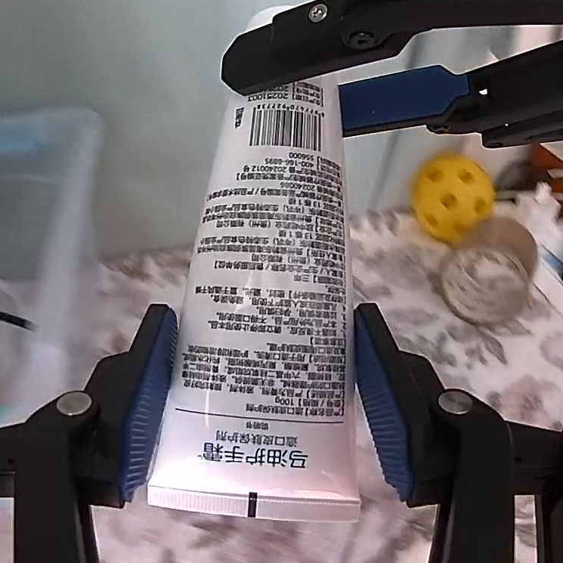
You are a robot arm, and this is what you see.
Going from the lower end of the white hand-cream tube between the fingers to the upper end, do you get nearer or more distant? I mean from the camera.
More distant.

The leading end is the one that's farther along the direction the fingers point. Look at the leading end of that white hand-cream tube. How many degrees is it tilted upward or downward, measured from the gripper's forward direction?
Up by 47°.

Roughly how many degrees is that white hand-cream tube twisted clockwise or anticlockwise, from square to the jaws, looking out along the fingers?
Clockwise by 6°.

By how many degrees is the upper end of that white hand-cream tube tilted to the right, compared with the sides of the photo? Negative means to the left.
4

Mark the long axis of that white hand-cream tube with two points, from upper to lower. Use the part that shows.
(285,73) and (250,518)

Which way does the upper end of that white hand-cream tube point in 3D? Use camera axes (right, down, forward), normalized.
(0.06, -0.95, 0.29)

